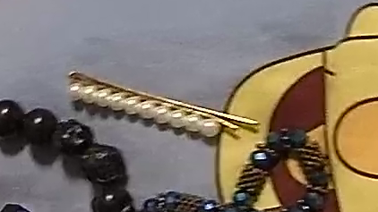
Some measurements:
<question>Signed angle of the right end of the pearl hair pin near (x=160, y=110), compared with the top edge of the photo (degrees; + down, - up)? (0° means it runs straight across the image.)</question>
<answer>14</answer>
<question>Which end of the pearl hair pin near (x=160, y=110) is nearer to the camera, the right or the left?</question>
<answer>right</answer>
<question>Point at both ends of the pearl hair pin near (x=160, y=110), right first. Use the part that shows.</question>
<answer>(x=255, y=133) and (x=66, y=86)</answer>
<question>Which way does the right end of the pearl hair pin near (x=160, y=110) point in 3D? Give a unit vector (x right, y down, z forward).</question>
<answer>[0.94, 0.22, -0.27]</answer>
